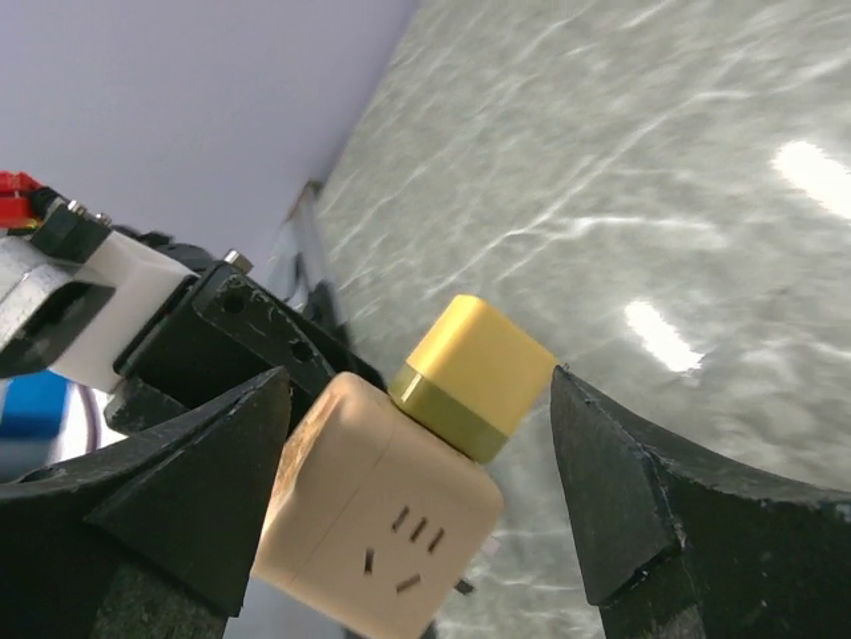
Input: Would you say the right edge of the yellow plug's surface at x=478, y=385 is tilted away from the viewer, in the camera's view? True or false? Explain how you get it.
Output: Normal (right, down, forward): (0.31, -0.17, -0.93)
Result: True.
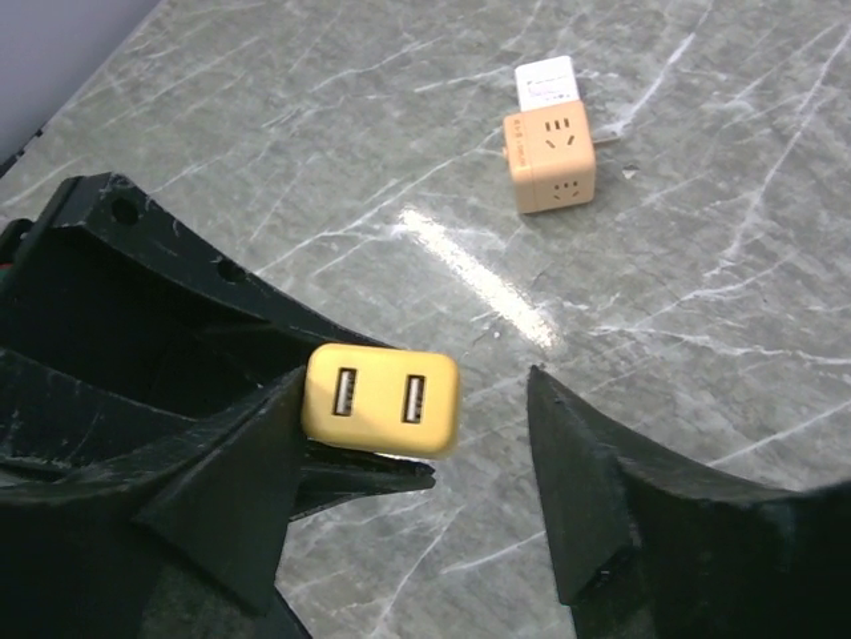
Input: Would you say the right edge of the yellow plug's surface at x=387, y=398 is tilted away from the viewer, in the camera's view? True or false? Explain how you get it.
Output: Normal (right, down, forward): (-0.09, -0.30, -0.95)
Result: False.
